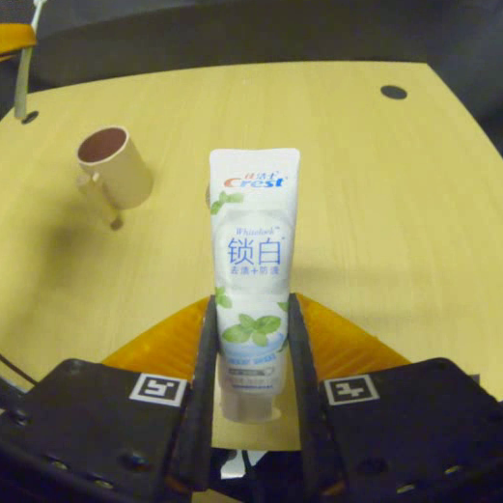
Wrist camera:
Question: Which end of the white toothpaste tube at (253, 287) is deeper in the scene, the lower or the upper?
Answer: The lower end

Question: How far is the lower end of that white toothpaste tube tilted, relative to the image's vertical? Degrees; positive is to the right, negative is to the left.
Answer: 1

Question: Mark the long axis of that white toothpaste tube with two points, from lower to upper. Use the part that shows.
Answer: (255, 422) and (252, 148)

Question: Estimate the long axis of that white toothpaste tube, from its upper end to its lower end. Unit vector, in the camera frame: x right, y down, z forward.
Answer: x=0.01, y=0.97, z=0.24

